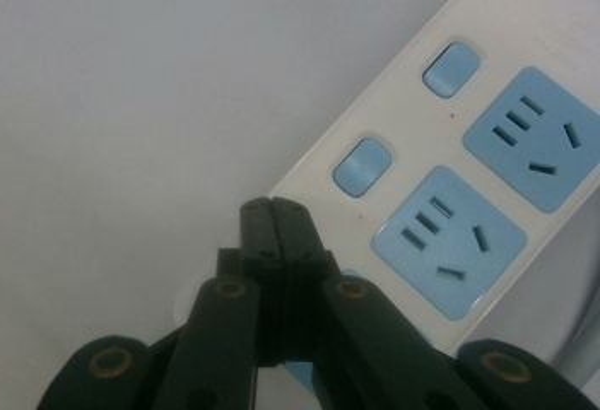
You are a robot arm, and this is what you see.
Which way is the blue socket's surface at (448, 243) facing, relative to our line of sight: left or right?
right
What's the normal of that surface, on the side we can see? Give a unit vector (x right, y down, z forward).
(0.12, -0.12, -0.99)
